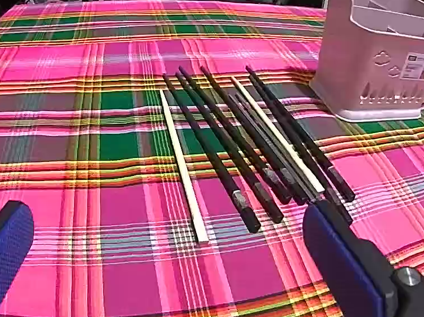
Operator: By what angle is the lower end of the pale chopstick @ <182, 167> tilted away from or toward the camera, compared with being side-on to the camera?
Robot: Toward by 47 degrees.
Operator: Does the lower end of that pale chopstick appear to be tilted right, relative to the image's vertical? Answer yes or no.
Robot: Yes.
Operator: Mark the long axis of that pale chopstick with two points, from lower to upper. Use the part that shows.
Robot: <204, 244> and <160, 90>
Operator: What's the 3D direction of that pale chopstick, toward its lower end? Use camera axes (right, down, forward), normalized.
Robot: x=0.26, y=0.68, z=-0.69
